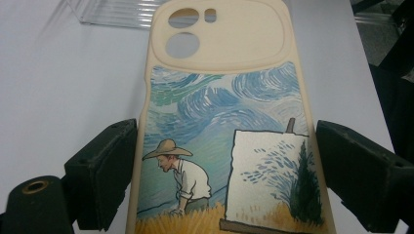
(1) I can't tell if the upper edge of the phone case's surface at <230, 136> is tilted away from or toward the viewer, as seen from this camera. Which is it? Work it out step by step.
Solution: Normal (right, down, forward): (0.01, -0.43, -0.90)
Result: Away
